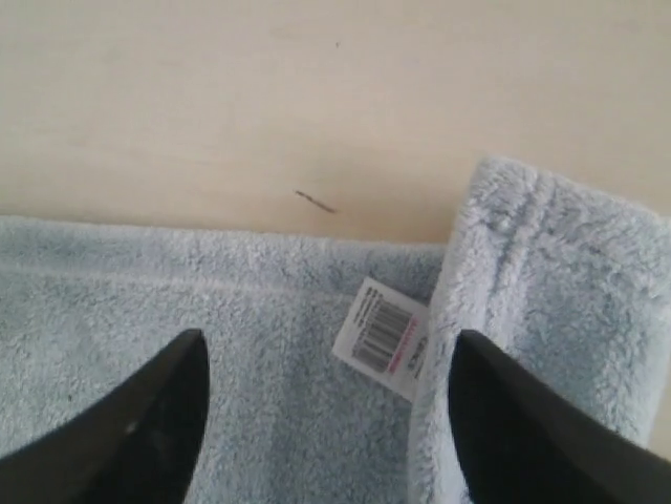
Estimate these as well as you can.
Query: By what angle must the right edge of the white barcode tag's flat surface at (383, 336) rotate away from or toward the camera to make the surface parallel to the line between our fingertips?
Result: turn it 14 deg away from the camera
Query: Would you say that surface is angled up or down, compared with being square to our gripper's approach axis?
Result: up
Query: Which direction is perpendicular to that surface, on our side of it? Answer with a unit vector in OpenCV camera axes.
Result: (-0.22, -0.08, -0.97)
